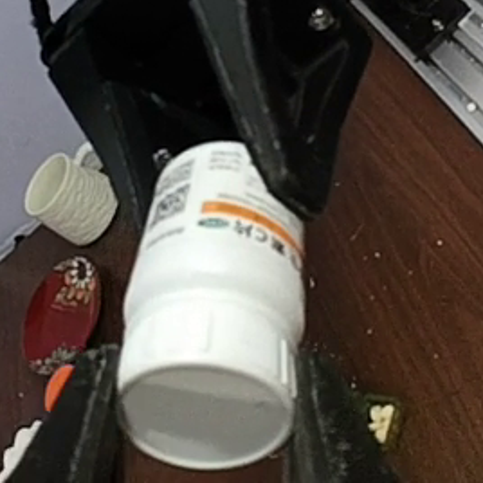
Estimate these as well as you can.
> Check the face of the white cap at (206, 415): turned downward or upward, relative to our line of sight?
Down
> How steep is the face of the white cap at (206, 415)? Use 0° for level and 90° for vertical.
66°
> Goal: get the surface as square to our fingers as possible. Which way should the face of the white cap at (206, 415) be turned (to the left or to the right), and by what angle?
Turn it right by 5°
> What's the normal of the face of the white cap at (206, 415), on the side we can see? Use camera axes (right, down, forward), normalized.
(-0.02, 0.52, -0.86)
